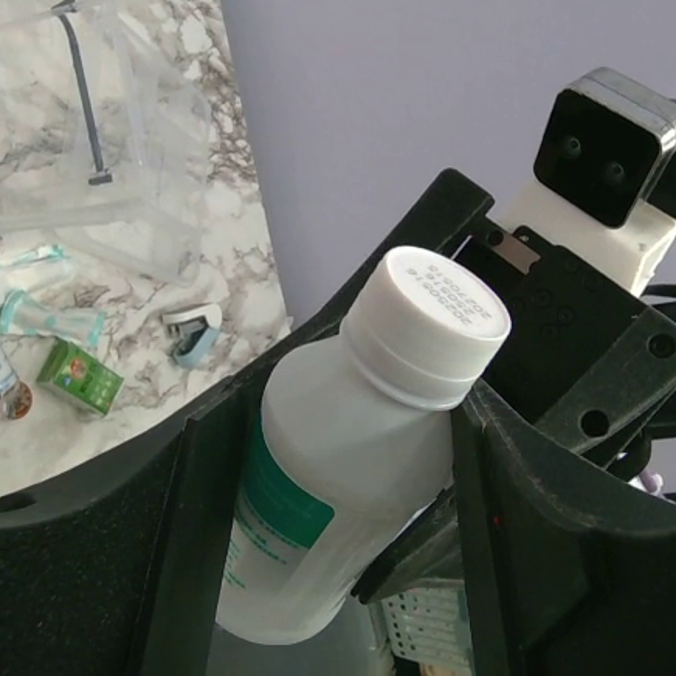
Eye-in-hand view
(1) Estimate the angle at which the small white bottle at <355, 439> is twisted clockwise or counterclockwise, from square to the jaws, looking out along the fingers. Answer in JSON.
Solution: {"direction": "clockwise", "degrees": 29}
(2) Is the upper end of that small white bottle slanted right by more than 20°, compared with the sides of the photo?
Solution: Yep.
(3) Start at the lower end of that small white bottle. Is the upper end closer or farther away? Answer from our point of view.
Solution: Closer.
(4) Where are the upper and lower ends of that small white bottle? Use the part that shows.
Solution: <451, 260> and <246, 642>
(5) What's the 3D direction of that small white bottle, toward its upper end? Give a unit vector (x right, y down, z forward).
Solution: x=0.41, y=-0.83, z=-0.38
